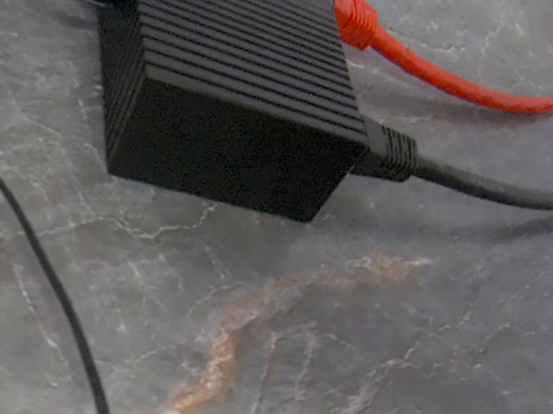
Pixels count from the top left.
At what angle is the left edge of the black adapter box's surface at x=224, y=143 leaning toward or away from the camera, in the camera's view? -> 13 deg toward the camera
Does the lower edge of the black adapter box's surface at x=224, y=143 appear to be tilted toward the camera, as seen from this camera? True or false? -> false
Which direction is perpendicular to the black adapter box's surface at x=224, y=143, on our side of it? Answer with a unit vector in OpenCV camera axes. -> x=0.20, y=0.72, z=-0.66
